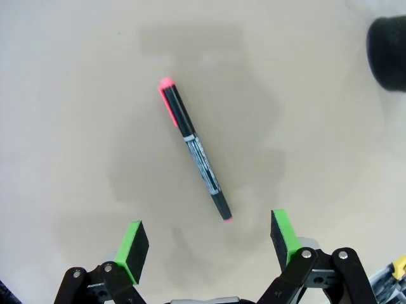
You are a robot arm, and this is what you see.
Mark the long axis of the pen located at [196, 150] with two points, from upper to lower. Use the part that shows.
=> [163, 78] and [229, 221]
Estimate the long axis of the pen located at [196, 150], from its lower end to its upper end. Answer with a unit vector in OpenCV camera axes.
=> (-0.39, -0.87, -0.31)
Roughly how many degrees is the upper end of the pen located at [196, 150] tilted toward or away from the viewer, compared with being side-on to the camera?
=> toward by 19 deg
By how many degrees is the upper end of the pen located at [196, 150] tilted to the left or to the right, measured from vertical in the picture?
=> left by 25 deg
